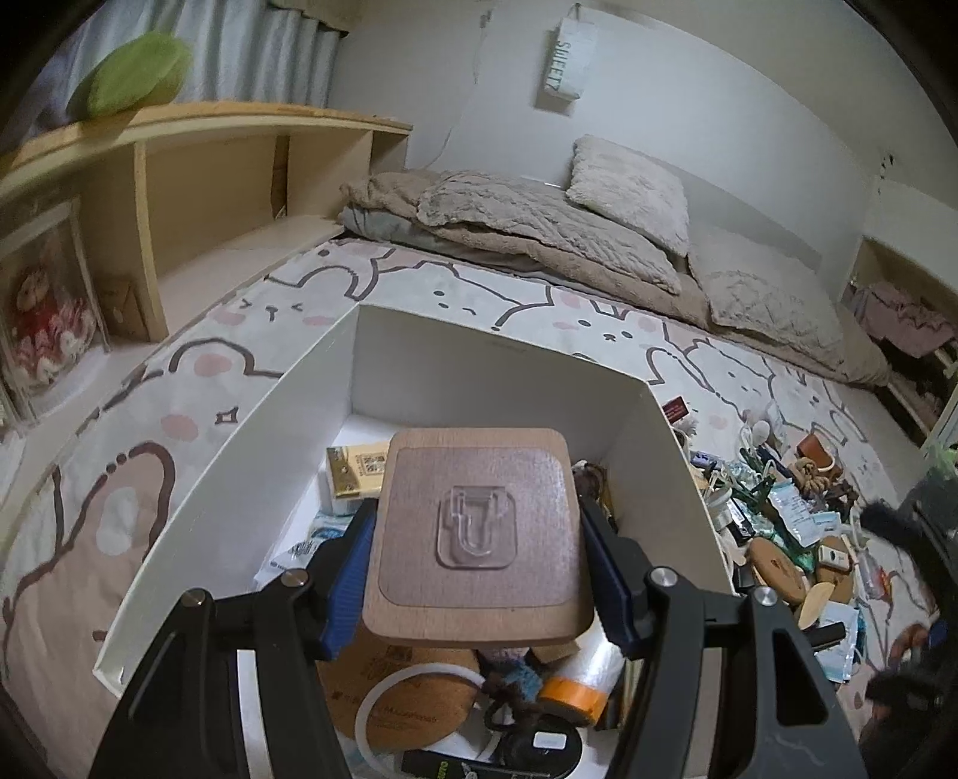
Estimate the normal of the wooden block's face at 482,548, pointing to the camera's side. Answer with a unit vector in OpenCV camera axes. [0.00, -0.69, -0.72]
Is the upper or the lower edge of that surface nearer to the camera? Lower.
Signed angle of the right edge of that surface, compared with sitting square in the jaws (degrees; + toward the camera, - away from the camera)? 1
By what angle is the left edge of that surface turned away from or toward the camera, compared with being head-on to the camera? Toward by 1 deg.
